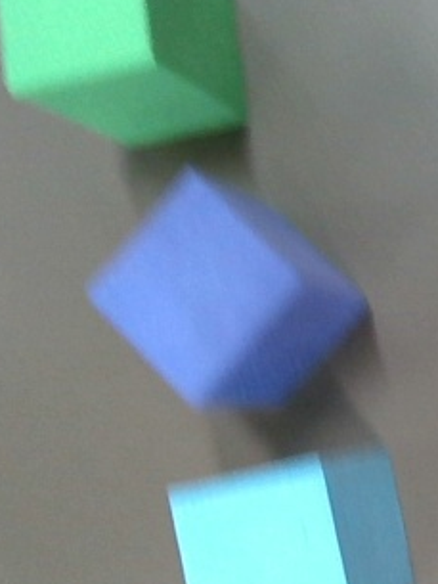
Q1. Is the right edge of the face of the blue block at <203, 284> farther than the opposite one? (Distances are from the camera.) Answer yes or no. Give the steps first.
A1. Normal (right, down, forward): (-0.53, -0.11, -0.84)
Result: No.

